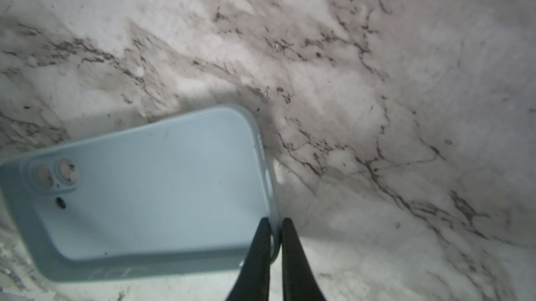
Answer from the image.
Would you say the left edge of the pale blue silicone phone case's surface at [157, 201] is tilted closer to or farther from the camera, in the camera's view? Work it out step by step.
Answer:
Normal (right, down, forward): (-0.20, 0.33, -0.92)
Result: Farther from the camera
